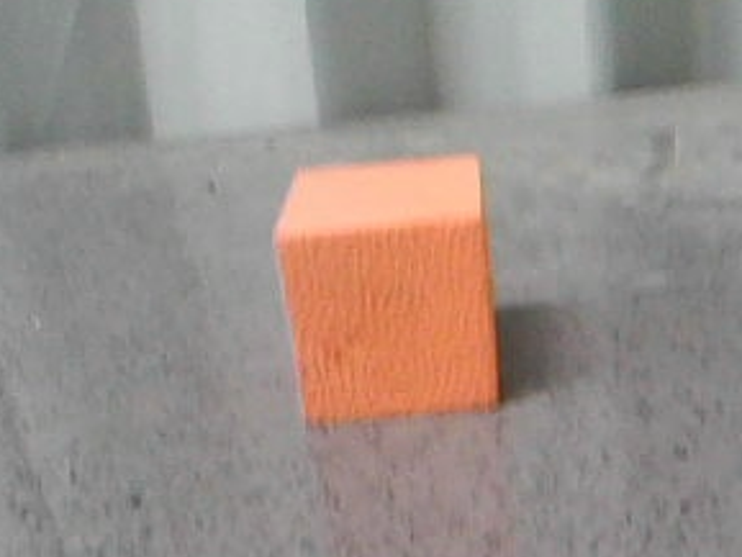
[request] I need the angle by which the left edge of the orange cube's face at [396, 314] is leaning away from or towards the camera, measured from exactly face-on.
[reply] away by 2°
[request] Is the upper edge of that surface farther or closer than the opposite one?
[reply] closer
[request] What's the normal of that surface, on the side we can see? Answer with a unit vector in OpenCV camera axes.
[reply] x=-0.05, y=0.34, z=-0.94
